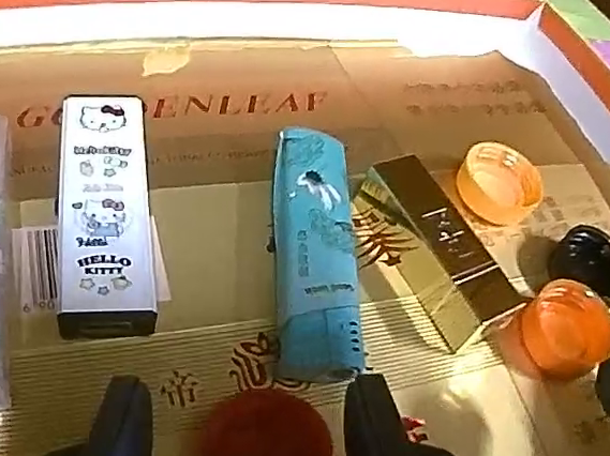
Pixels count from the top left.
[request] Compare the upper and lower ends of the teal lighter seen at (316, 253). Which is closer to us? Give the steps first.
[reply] Ends: lower (322, 380); upper (309, 126)
Axis, upper to lower (right, down, forward): [0.03, 0.79, -0.61]
Result: lower
